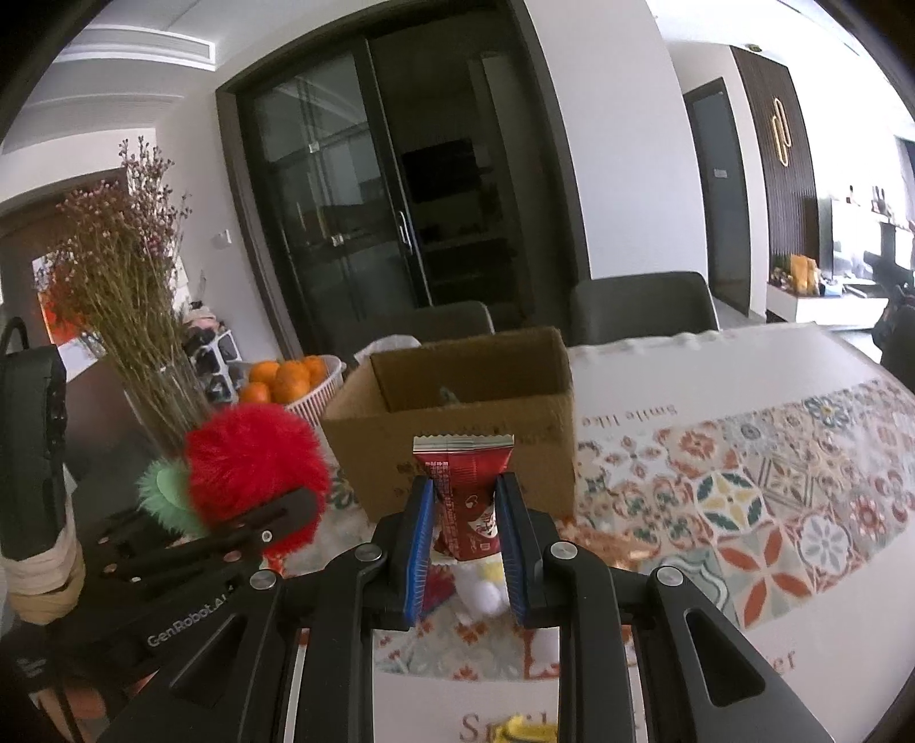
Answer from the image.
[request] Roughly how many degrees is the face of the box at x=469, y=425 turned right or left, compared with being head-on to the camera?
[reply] Left by 10 deg.
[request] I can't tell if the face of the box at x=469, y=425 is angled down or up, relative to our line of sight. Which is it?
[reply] Down.
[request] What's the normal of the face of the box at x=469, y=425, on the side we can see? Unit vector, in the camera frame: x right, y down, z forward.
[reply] (-0.16, 0.47, -0.87)
